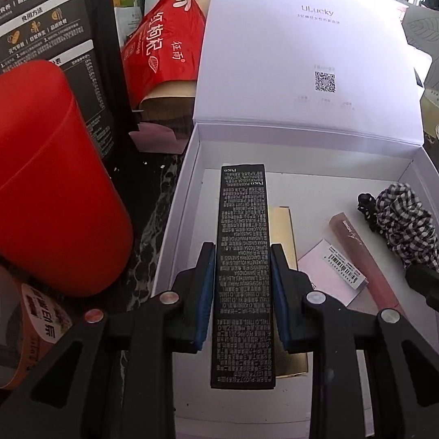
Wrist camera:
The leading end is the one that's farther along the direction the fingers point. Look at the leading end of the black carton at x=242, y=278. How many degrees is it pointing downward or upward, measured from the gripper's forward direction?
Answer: Up by 40°
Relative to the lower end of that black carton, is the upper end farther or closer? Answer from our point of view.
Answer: Farther
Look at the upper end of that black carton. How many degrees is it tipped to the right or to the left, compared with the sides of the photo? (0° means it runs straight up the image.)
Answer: 0°
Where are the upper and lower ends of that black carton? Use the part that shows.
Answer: x=242, y=164 and x=242, y=390
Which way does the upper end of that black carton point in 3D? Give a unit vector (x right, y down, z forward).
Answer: [0.04, -0.89, 0.45]
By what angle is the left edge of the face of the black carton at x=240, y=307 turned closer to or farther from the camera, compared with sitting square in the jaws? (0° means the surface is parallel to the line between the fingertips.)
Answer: Farther by 2°
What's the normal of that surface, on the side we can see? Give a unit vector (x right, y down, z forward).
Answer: [-0.09, -0.44, -0.89]
